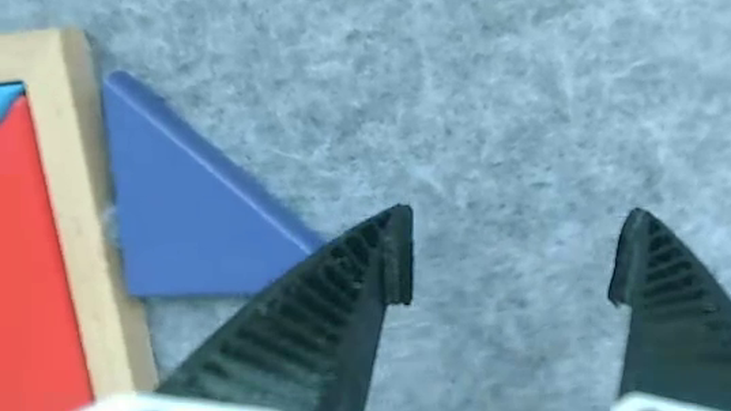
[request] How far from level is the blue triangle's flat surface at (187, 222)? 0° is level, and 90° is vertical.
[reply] 3 degrees
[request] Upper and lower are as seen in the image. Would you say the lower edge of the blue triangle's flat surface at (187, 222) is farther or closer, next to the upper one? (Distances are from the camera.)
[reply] farther
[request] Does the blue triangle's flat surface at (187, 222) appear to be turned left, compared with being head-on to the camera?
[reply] yes
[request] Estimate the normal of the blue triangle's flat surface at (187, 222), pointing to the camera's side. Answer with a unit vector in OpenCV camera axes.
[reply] (-0.13, 0.25, -0.96)
